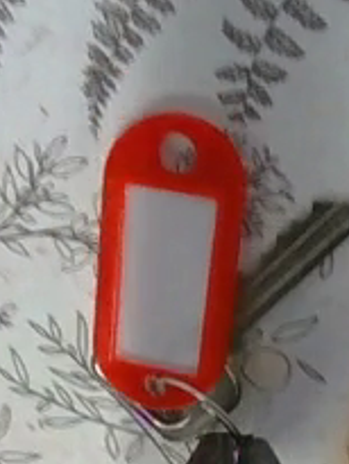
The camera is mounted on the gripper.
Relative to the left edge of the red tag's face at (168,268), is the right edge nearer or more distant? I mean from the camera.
Nearer.
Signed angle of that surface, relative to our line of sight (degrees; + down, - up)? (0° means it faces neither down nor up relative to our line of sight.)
18
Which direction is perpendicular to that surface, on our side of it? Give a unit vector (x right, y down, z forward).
x=-0.25, y=0.26, z=-0.93
